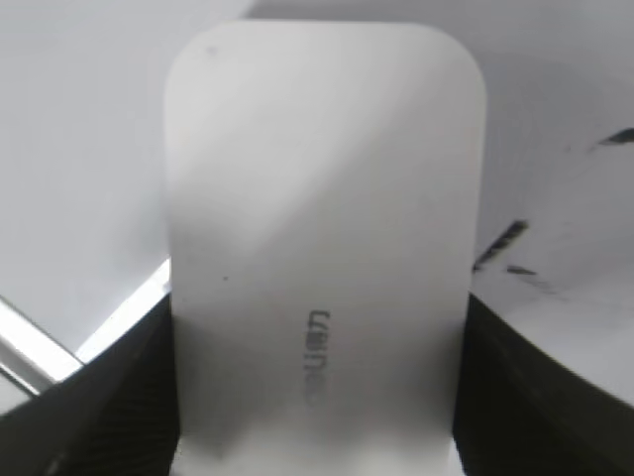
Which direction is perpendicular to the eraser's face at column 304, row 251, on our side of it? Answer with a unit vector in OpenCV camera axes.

[-0.02, 0.23, -0.97]

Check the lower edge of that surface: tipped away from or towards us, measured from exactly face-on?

away

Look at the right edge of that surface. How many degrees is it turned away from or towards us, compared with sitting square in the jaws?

3° towards

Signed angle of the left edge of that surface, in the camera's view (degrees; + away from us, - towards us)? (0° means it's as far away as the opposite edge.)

3

